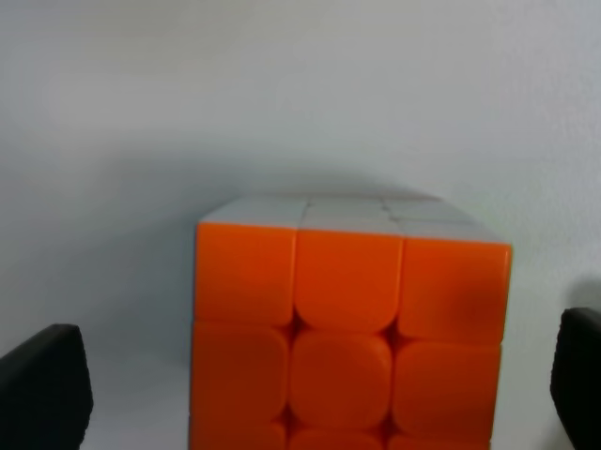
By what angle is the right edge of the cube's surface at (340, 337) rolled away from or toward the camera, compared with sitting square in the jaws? Toward by 3 deg.
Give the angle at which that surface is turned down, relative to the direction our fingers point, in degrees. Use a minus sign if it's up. -16
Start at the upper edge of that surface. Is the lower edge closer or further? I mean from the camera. Further.
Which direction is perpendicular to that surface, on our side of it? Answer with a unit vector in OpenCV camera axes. x=-0.05, y=0.13, z=-0.99
